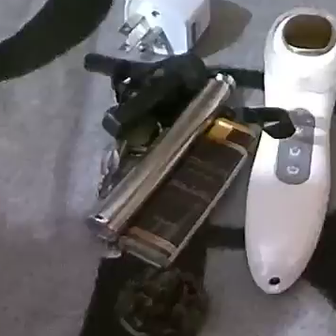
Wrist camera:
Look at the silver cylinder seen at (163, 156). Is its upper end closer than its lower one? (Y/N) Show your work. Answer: Ends: upper (228, 76); lower (94, 232)
Axis, lower to upper (right, down, forward): x=0.54, y=-0.70, z=0.48
Result: N
